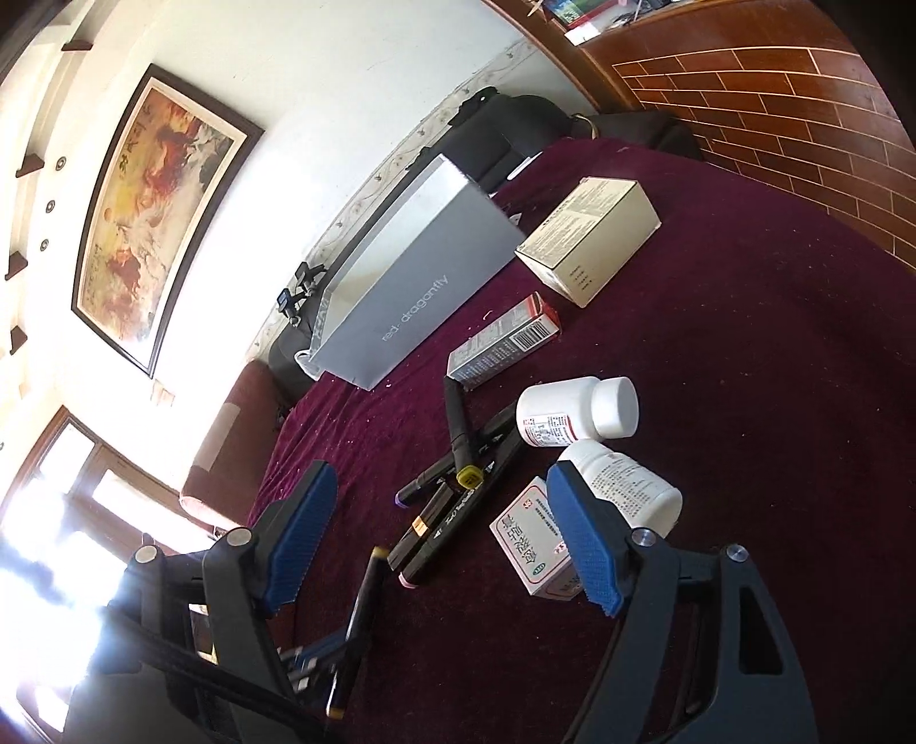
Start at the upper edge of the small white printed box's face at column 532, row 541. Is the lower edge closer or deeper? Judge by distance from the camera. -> closer
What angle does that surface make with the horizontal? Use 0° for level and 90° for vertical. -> 3°
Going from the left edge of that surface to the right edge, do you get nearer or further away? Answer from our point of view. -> nearer
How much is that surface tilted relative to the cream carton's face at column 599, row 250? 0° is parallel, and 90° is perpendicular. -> 88°
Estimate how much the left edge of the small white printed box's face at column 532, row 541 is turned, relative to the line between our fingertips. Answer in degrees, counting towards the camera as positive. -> -44
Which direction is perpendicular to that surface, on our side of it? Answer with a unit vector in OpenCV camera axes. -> x=-0.67, y=-0.55, z=-0.49
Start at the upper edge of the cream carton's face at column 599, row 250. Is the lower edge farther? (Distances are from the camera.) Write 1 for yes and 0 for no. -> 1
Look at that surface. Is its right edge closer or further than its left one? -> further
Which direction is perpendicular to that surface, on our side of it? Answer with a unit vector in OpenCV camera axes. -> x=0.18, y=0.47, z=-0.86
